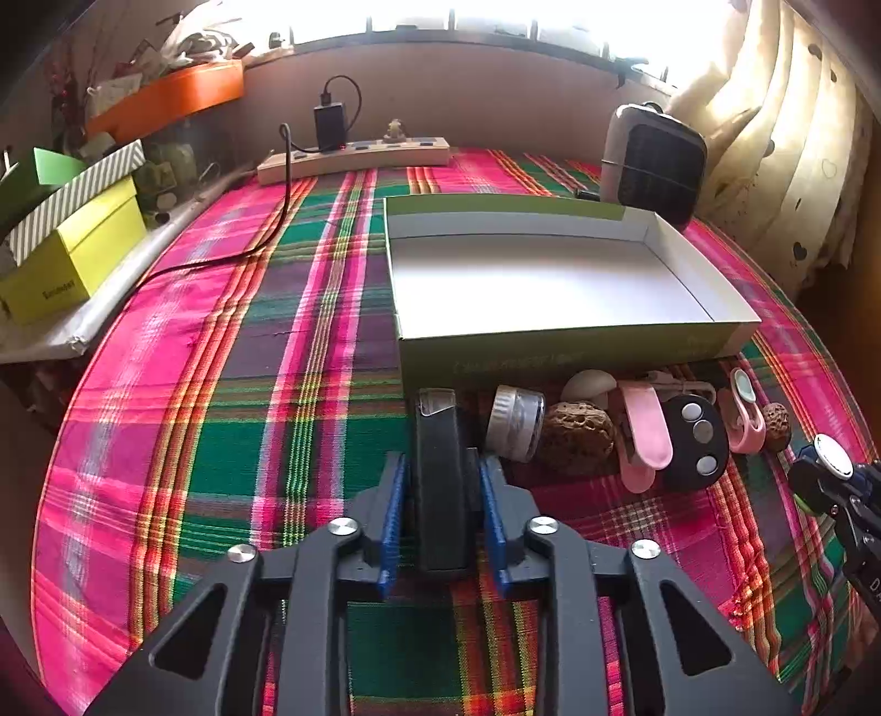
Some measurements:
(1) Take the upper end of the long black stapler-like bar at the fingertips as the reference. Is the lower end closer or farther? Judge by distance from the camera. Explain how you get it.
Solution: Ends: lower (445,573); upper (435,388)
Axis, upper to lower (right, down, forward): x=0.05, y=0.85, z=-0.52
Result: Closer.
